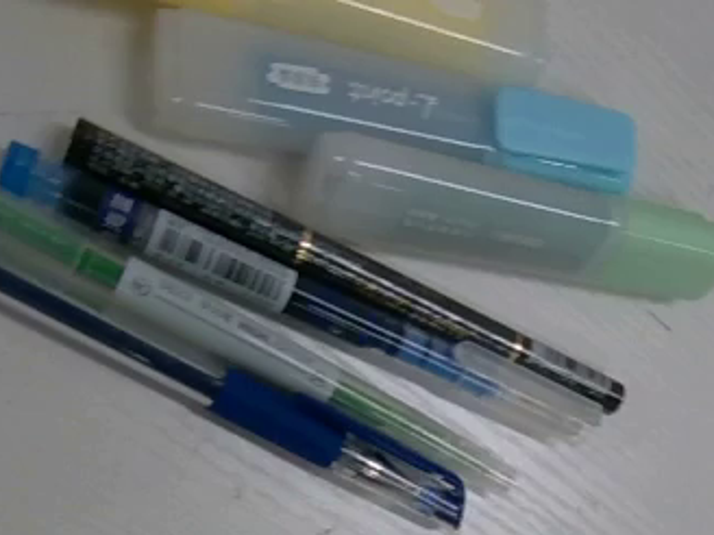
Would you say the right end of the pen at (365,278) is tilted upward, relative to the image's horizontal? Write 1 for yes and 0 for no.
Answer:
0
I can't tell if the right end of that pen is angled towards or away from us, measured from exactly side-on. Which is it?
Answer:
Away.
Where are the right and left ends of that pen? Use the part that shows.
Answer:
(623,398) and (70,141)
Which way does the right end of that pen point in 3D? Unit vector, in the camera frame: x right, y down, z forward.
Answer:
[0.88, 0.39, 0.28]
